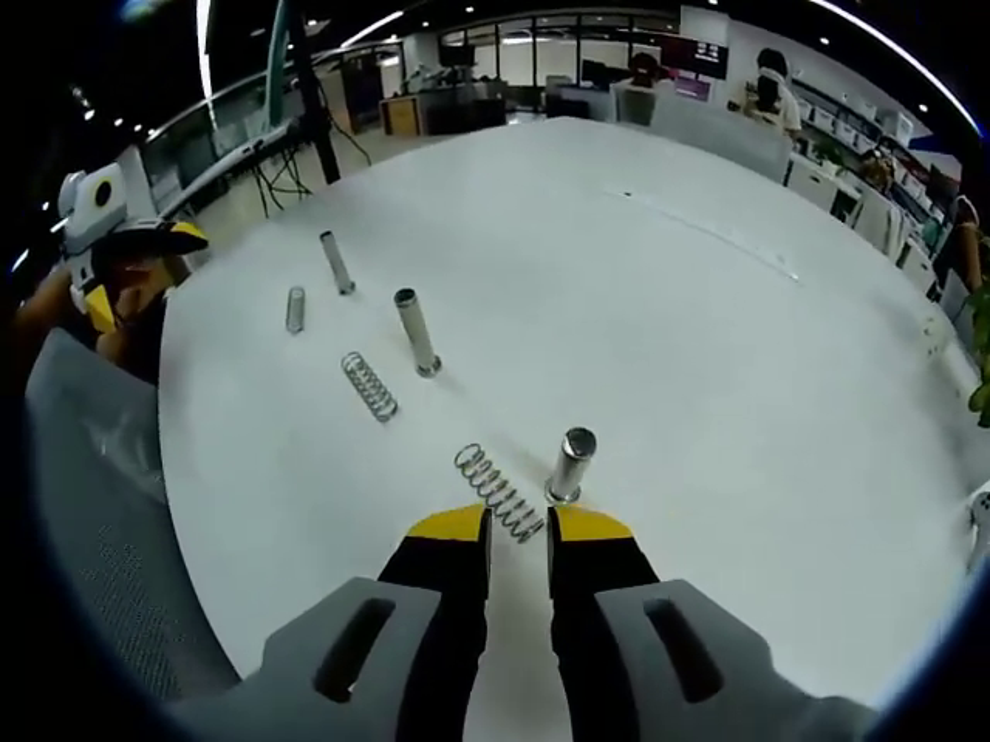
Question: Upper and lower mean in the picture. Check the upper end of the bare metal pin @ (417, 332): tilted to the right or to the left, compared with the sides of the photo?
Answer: left

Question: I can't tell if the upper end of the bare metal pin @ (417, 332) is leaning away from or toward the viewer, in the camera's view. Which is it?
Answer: toward

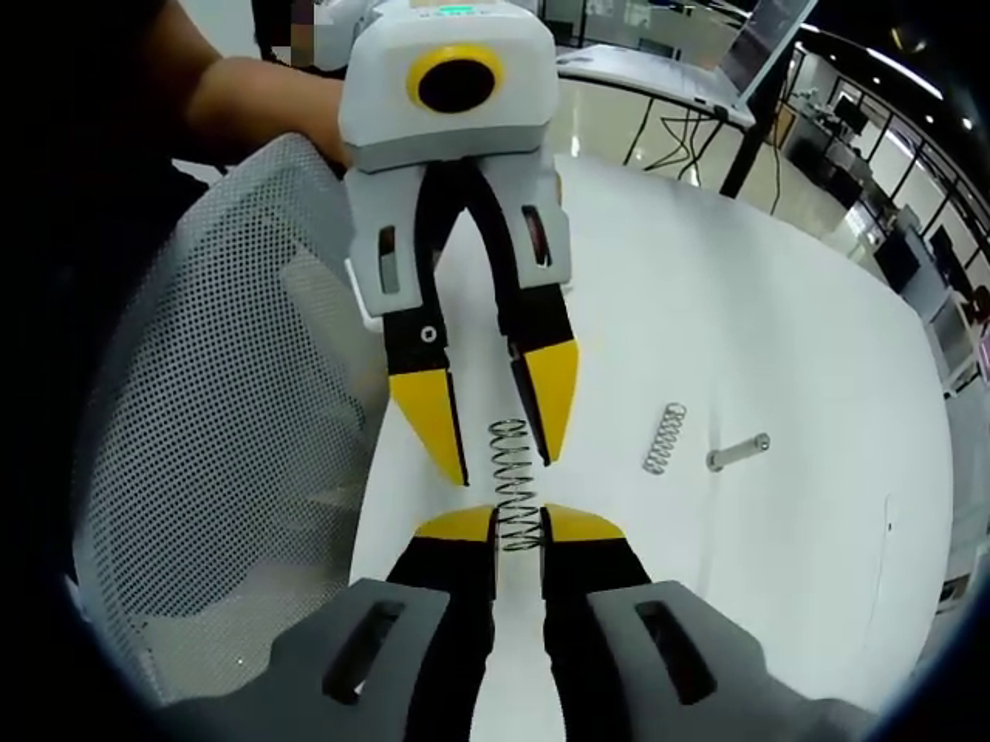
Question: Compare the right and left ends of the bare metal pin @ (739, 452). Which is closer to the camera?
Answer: right

